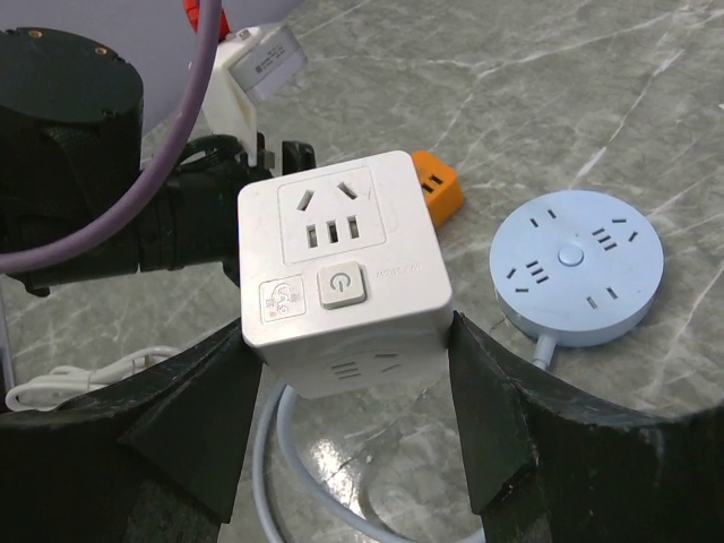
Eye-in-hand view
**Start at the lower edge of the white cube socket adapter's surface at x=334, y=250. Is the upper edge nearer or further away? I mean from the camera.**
Further away.

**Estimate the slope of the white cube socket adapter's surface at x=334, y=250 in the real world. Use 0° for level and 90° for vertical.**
13°.

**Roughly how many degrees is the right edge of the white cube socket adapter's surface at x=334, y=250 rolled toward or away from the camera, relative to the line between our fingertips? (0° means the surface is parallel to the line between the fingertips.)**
Toward by 7°.

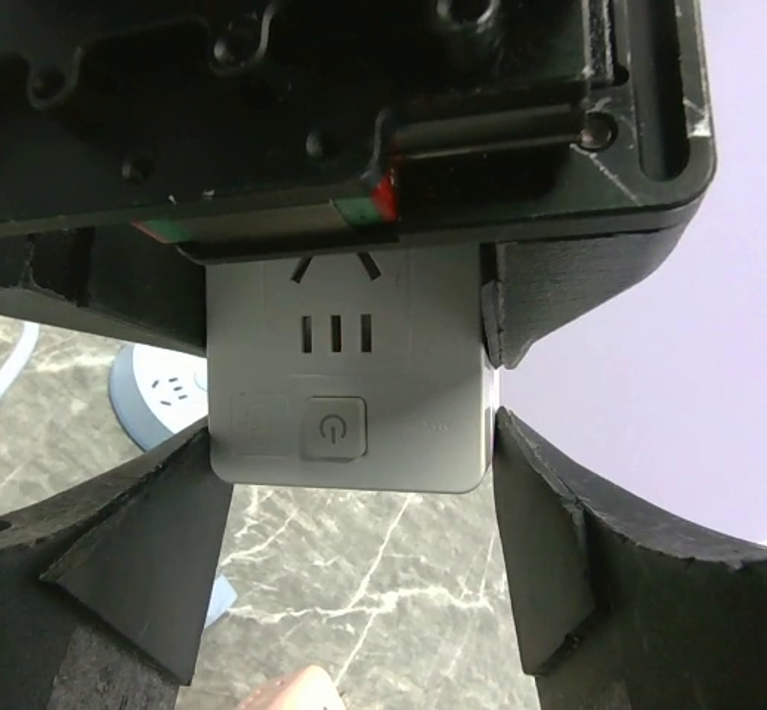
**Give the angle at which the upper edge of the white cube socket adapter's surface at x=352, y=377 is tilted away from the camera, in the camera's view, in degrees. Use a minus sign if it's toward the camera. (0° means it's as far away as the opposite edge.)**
-2

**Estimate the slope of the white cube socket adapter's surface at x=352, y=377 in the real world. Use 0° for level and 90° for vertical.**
74°.

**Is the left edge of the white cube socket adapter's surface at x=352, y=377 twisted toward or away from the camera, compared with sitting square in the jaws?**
Away.

